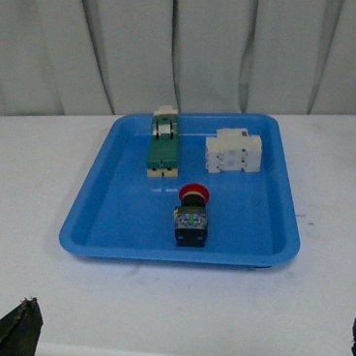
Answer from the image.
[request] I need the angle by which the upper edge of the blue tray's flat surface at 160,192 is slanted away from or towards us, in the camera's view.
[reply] 53 degrees away
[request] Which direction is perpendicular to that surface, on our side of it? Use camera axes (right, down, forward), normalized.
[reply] [-0.05, -0.82, -0.57]
